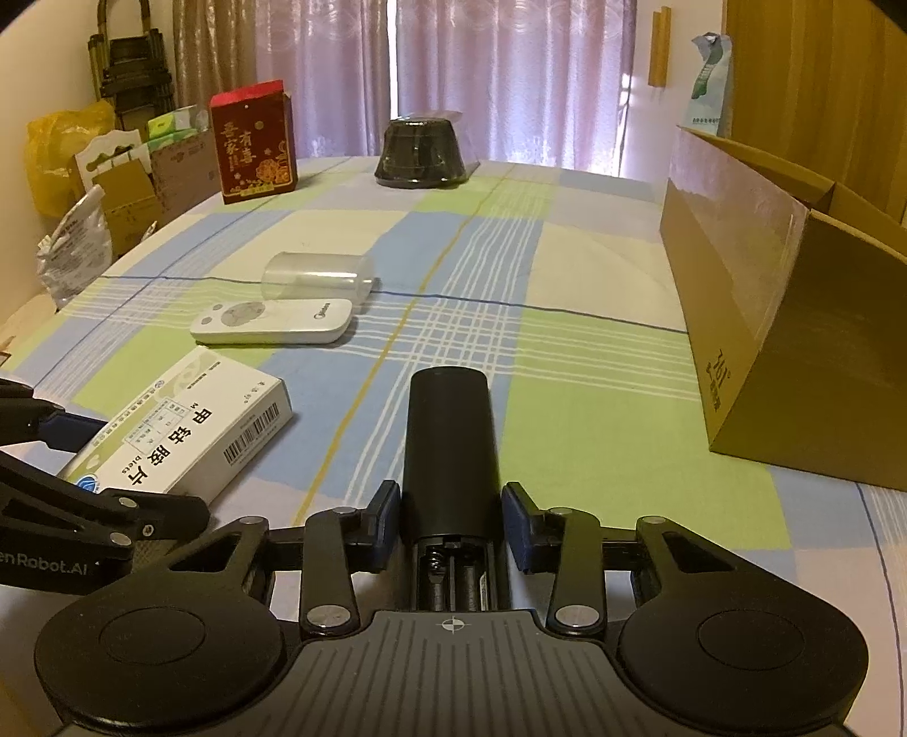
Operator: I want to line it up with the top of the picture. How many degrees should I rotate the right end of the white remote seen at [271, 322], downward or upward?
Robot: Turn it 2° down
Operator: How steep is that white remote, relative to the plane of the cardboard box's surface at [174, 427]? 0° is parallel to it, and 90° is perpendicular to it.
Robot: 1°
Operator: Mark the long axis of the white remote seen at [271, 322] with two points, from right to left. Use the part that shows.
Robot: [352, 321] and [190, 326]
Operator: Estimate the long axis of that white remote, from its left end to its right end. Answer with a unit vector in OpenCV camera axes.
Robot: x=1.00, y=0.03, z=-0.02
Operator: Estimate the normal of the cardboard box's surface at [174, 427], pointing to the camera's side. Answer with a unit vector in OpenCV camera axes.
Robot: x=0.02, y=-0.76, z=-0.65
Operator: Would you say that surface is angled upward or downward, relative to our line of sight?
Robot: Up
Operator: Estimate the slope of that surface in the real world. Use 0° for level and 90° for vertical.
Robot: 1°
